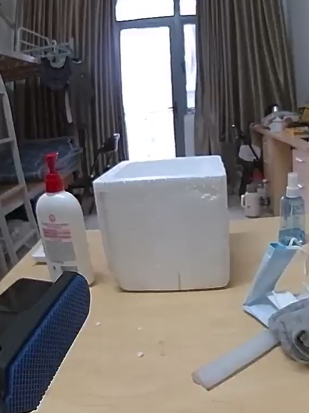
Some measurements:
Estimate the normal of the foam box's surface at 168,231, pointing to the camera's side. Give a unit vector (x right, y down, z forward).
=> (-0.14, 0.29, -0.95)
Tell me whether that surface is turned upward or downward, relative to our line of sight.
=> down
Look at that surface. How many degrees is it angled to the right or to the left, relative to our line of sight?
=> 6 degrees left
